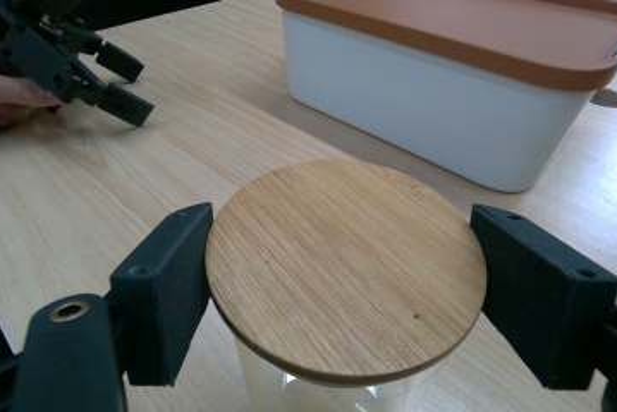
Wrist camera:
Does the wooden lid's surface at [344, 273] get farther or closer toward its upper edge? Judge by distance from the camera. Farther.
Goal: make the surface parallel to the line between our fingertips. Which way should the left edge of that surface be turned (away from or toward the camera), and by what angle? Turn it 1 degree toward the camera.
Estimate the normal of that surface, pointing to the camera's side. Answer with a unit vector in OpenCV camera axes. (0.00, -0.73, -0.68)
